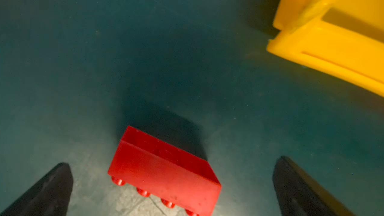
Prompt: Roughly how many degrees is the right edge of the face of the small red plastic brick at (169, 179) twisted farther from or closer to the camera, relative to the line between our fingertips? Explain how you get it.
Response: Normal (right, down, forward): [0.18, 0.23, -0.96]
Line between the fingertips: [1.00, -0.02, 0.10]
Result: 5 degrees farther

